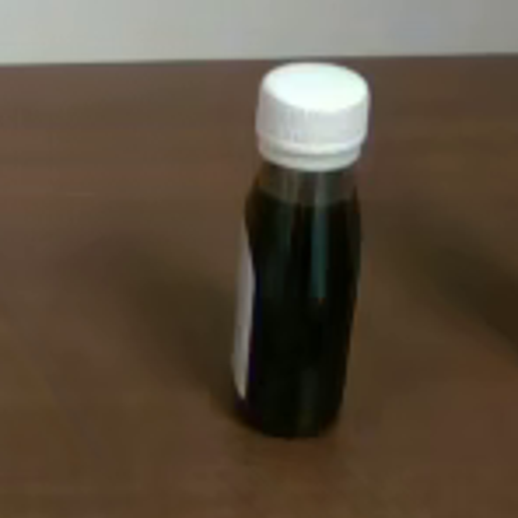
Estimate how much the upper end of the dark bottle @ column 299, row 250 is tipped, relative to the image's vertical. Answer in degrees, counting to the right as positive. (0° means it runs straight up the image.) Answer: 5
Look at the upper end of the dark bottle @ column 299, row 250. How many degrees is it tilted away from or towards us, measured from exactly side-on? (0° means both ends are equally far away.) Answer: Towards us by 30 deg
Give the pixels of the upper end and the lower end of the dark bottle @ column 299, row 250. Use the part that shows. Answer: column 315, row 64 and column 282, row 436
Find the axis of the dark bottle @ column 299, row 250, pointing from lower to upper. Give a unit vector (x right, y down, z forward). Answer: [0.06, -0.87, -0.50]
